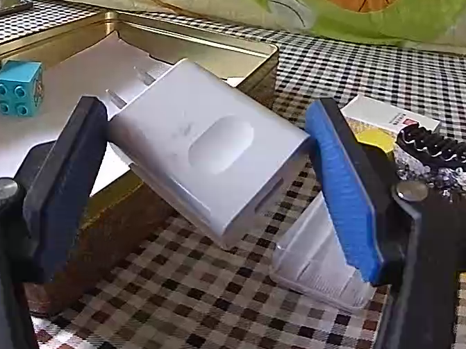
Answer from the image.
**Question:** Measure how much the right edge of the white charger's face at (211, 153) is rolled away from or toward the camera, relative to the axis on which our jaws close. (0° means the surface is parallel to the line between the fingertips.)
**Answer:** 6° toward the camera

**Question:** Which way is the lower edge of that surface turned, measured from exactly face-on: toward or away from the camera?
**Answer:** toward the camera

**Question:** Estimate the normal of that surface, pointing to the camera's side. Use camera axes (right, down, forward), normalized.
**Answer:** [-0.04, -0.36, -0.93]

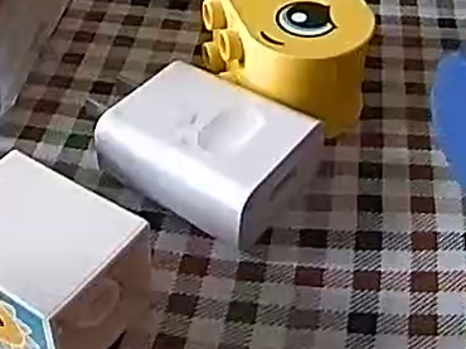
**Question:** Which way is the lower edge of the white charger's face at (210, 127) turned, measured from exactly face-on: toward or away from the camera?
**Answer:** toward the camera

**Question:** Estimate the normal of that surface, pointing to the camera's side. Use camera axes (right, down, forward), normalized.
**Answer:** [0.00, -0.68, -0.73]

